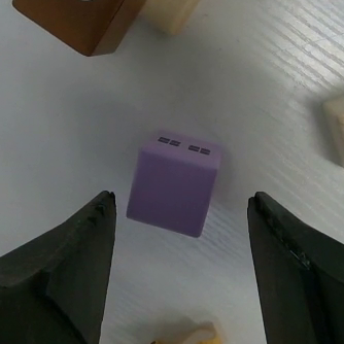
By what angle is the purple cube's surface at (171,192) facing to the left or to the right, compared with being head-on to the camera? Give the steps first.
Normal (right, down, forward): (-0.17, 0.28, -0.95)
Result: To the left by 11 deg.

